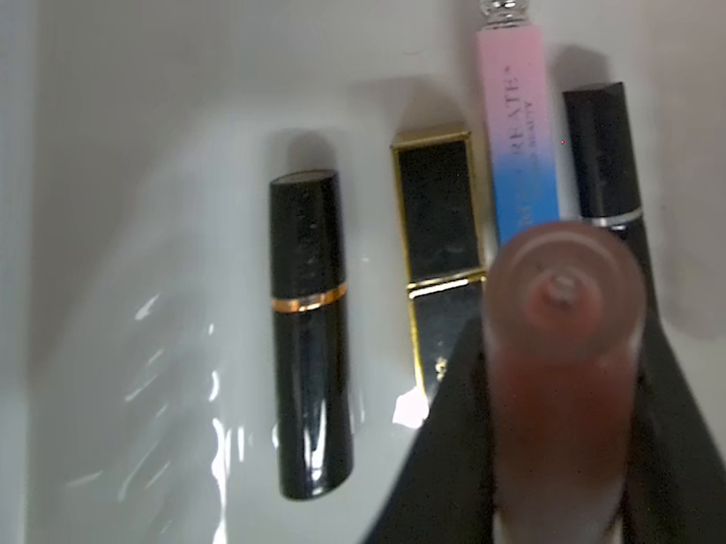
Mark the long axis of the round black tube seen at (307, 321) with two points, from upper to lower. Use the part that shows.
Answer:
(303, 171) and (312, 499)
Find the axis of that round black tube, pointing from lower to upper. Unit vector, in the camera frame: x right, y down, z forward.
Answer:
(-0.10, -0.95, -0.28)
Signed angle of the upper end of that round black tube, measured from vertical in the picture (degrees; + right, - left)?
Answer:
-2
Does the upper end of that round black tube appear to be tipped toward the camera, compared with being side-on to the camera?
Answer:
yes
